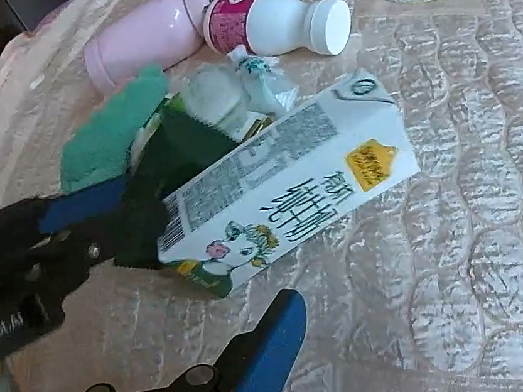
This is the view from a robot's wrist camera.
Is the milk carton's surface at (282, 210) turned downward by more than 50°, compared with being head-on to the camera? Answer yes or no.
no
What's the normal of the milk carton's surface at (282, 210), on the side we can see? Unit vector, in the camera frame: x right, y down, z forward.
(0.21, 0.62, -0.76)
